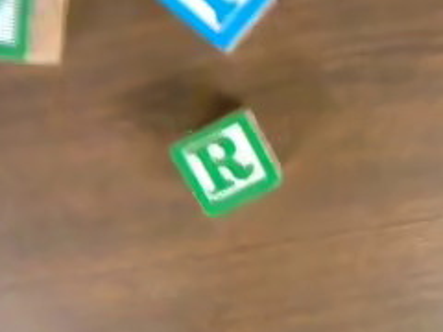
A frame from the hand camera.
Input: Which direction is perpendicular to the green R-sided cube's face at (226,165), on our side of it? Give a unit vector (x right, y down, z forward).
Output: [-0.09, 0.18, -0.98]
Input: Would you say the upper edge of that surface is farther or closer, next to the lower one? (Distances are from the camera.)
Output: Closer
